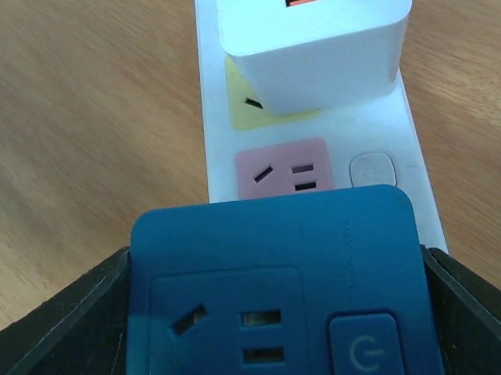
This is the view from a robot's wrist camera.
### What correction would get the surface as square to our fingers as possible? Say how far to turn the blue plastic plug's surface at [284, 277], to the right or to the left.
Turn it to the right by 11°

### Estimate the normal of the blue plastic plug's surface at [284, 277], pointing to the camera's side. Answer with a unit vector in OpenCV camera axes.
x=-0.22, y=-0.14, z=-0.97

